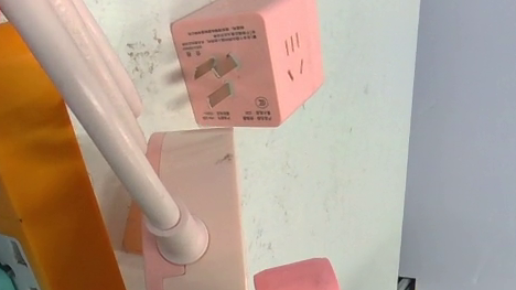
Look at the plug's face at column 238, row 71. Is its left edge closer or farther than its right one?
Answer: farther
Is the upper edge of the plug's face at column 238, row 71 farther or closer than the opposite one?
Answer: closer
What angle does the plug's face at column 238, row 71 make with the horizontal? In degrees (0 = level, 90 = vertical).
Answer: 88°
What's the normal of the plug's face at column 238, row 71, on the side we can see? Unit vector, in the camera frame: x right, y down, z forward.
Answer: x=-0.46, y=0.42, z=-0.78
